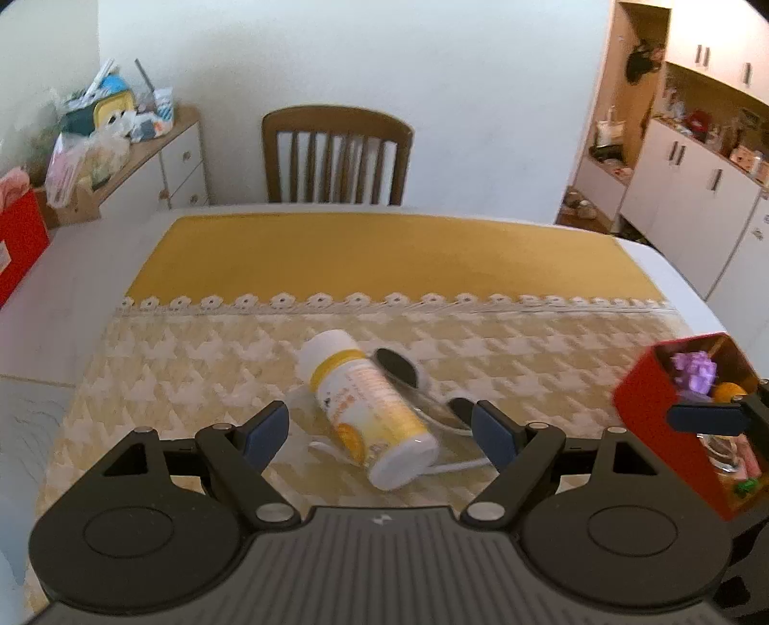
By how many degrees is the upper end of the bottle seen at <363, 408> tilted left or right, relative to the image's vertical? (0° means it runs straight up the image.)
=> 34° left
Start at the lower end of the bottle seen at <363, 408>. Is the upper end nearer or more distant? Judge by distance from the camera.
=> More distant
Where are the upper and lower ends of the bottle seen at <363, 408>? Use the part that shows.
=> <315, 335> and <413, 480>
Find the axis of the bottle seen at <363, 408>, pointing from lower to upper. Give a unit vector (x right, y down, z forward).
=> (-0.53, -0.60, 0.60)
